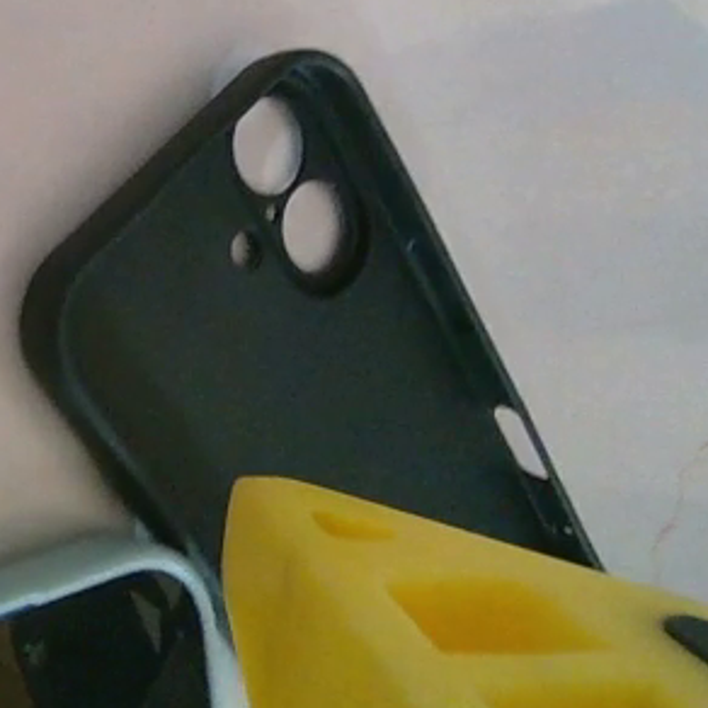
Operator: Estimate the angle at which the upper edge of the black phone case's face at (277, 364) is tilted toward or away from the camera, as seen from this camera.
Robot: 8° toward.
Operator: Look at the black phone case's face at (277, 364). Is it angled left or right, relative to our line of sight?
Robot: Right.
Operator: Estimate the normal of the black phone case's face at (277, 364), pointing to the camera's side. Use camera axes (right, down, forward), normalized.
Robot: [0.78, 0.08, -0.62]
